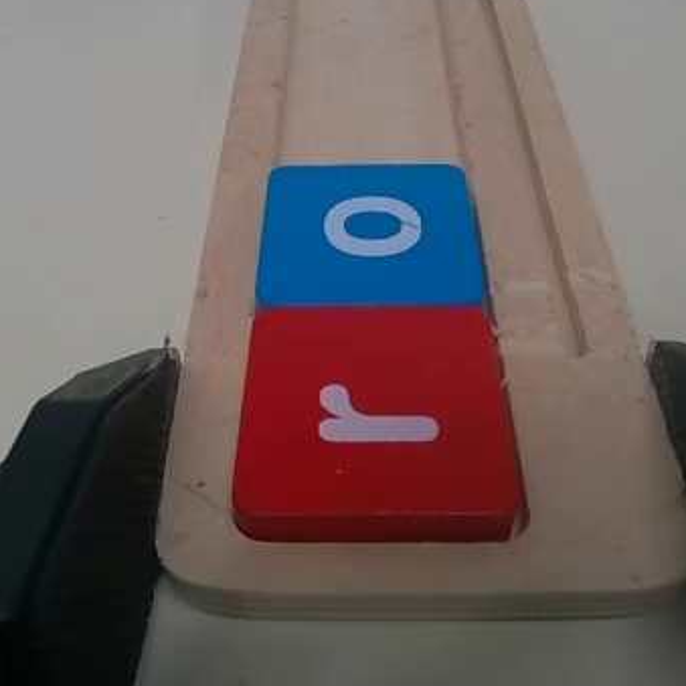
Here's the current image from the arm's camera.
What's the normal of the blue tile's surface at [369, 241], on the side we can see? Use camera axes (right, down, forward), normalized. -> x=-0.05, y=-0.64, z=-0.77
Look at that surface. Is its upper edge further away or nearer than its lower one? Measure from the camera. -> Further away
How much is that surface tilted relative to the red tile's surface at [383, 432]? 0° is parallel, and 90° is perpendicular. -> 2 deg
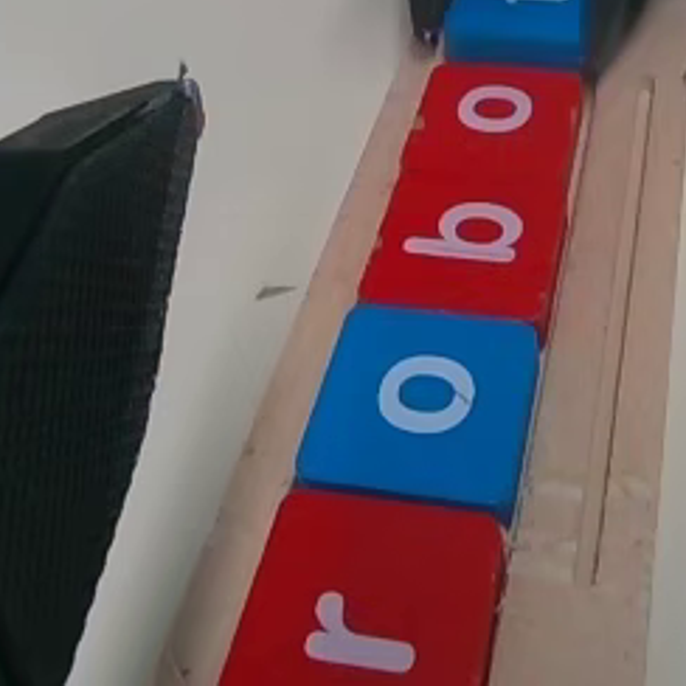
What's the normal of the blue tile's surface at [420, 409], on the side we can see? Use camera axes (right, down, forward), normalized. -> x=-0.15, y=-0.64, z=-0.75
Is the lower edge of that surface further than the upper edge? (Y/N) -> N
